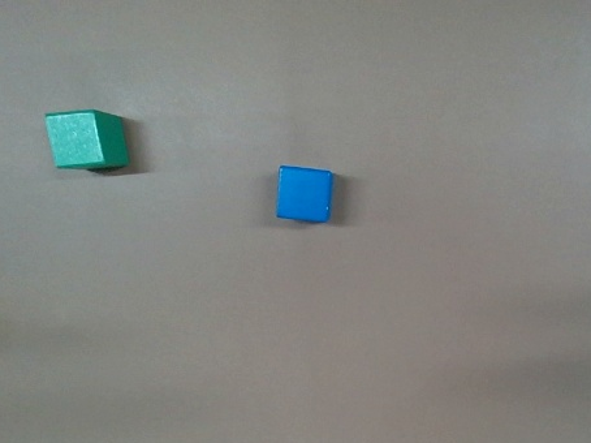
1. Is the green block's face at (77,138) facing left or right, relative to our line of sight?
left
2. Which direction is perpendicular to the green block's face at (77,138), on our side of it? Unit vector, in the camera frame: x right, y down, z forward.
x=-0.14, y=0.05, z=-0.99
